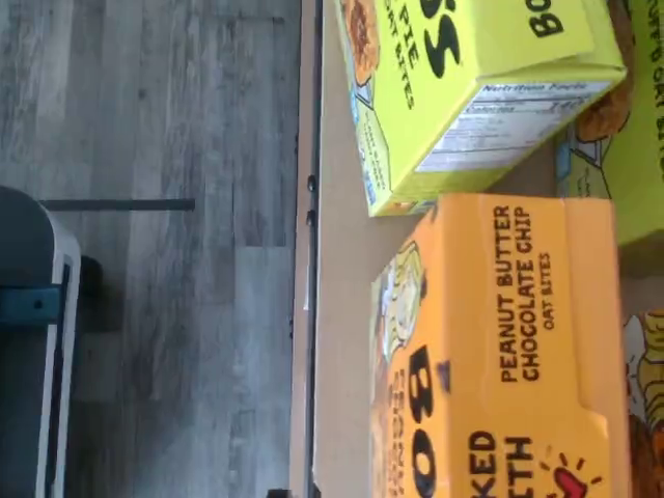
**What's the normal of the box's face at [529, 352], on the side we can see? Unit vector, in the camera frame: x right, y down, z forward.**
x=0.03, y=-0.21, z=-0.98

